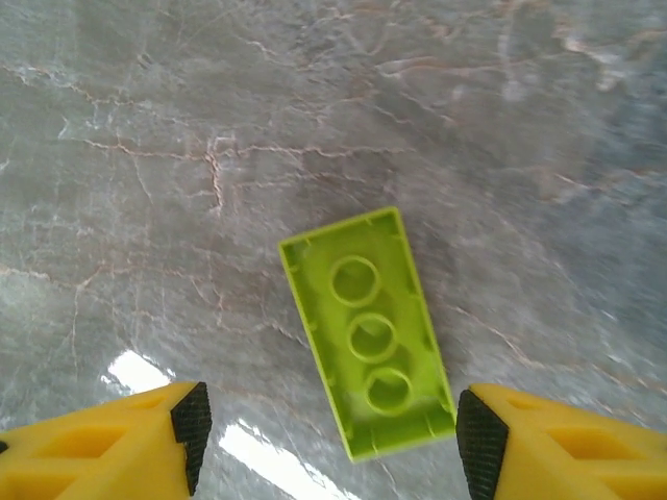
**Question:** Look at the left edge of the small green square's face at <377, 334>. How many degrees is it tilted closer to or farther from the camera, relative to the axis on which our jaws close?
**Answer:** Farther by 1 degree

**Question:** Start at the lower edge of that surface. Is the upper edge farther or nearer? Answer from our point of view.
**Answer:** Nearer

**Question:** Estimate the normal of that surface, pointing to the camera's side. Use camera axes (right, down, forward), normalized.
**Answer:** [-0.02, 0.13, -0.99]

